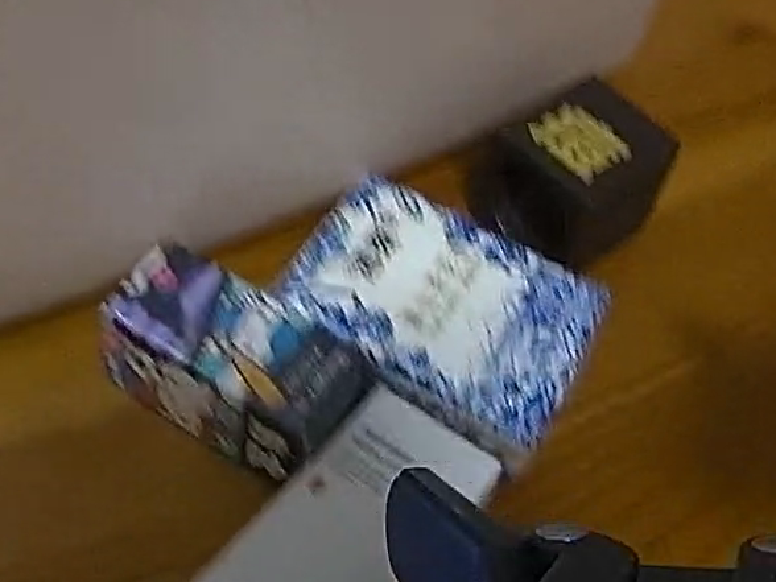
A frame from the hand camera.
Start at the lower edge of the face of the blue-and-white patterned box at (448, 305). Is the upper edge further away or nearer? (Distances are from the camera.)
further away
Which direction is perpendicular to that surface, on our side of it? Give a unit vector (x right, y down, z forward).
[0.15, -0.60, -0.78]
